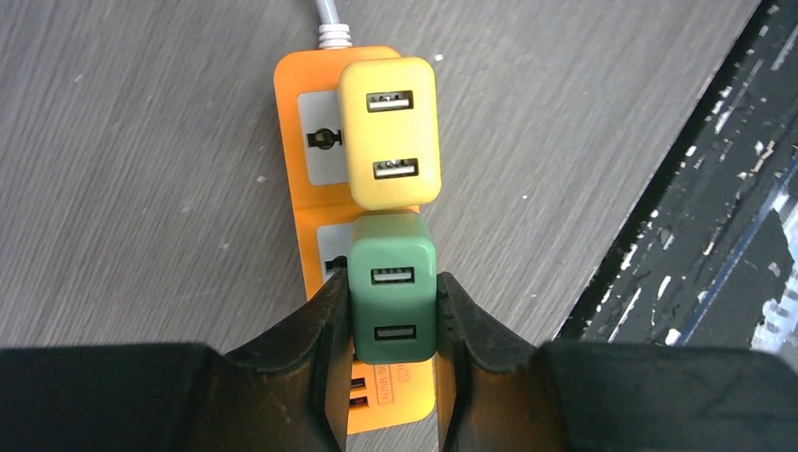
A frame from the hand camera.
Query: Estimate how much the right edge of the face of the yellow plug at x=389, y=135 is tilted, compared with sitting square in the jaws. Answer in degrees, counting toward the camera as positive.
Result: -7
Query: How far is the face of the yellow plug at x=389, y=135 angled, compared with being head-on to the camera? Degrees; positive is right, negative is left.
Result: 6
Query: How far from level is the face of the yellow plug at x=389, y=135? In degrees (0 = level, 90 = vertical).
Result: 2 degrees
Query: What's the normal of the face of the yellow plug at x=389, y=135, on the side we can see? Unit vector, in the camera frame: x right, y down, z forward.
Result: (0.13, 0.21, -0.97)
